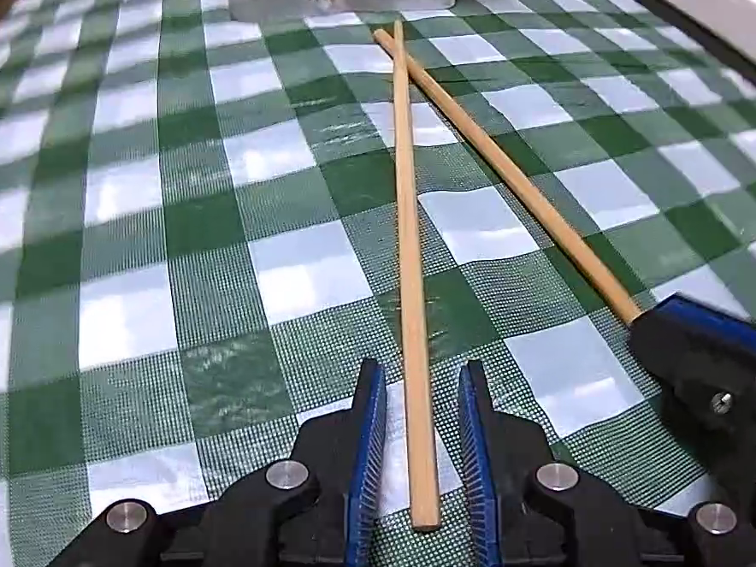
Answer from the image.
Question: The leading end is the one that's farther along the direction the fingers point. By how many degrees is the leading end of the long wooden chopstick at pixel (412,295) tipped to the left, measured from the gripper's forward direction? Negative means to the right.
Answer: 4

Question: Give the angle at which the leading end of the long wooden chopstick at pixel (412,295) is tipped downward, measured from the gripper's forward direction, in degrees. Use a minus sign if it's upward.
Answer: -32

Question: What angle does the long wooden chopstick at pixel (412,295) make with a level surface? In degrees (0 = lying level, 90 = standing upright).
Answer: 0 degrees

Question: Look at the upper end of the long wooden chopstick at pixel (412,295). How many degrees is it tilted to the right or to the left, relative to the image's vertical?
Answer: left by 3 degrees

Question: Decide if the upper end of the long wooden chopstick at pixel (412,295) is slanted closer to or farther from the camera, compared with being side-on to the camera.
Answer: farther

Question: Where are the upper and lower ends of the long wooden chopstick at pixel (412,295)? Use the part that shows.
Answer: (399,58) and (427,530)

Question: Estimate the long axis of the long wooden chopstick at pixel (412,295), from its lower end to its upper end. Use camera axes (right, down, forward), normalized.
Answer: x=0.00, y=-0.78, z=0.62

